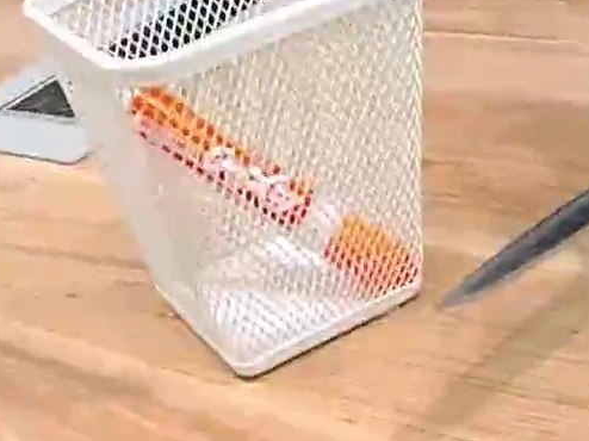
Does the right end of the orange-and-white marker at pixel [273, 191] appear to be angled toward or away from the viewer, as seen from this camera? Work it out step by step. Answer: Ends: right [415, 283]; left [130, 98]
Axis, left to right (right, down, forward): x=0.64, y=0.40, z=0.66
Result: Away from the viewer
